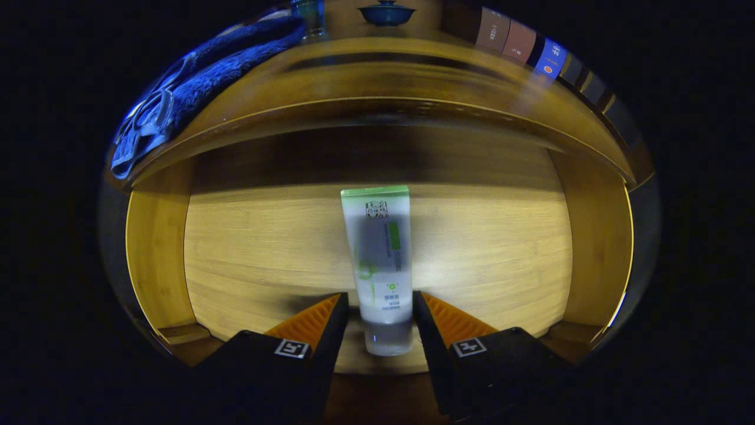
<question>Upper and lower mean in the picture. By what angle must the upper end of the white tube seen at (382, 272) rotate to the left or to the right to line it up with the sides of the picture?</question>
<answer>Turn it right by 6°.</answer>
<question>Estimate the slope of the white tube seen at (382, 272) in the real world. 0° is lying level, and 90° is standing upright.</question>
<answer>9°.</answer>
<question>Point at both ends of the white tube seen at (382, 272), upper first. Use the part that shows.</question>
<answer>(374, 187) and (392, 356)</answer>
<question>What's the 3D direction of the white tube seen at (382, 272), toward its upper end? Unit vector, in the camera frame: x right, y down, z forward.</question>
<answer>(-0.08, -1.00, 0.03)</answer>
